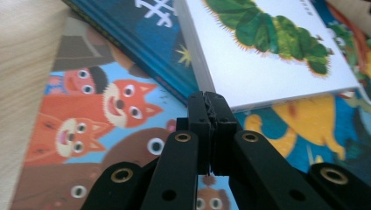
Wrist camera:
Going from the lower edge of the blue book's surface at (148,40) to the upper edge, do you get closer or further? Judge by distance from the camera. Further.
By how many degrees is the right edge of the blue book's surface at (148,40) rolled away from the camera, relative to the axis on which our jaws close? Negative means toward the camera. 17
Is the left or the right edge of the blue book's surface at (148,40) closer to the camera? The left edge.
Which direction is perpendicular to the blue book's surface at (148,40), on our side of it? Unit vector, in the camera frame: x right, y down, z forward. [0.30, -0.34, -0.89]
